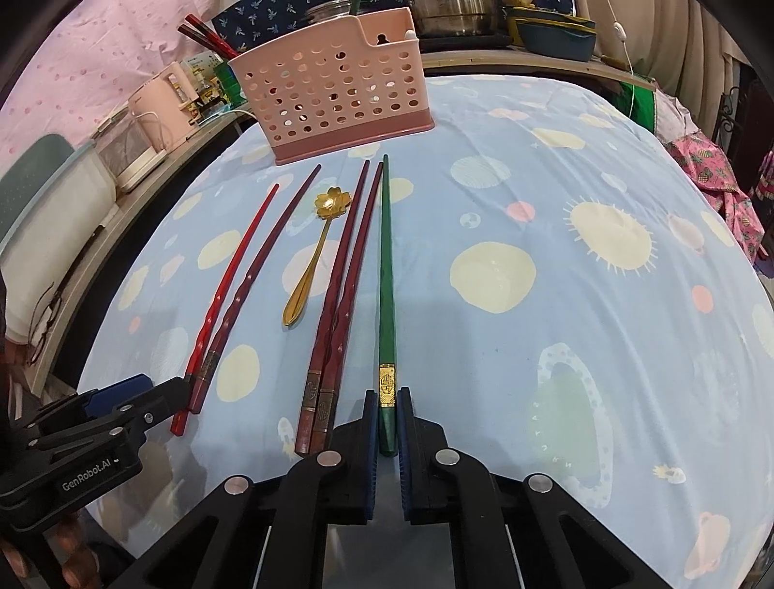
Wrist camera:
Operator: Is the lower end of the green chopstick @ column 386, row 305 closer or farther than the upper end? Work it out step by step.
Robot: Ends: lower column 388, row 457; upper column 385, row 155
Axis, upper to lower (right, down, forward): [0.01, 0.78, -0.63]
Result: closer
